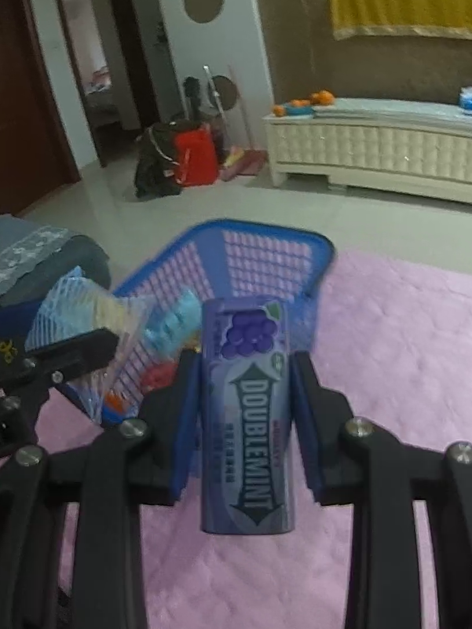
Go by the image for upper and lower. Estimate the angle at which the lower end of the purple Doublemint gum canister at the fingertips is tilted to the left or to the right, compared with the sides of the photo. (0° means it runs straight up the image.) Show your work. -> Ends: lower column 251, row 536; upper column 242, row 296
Result: Right by 2 degrees.
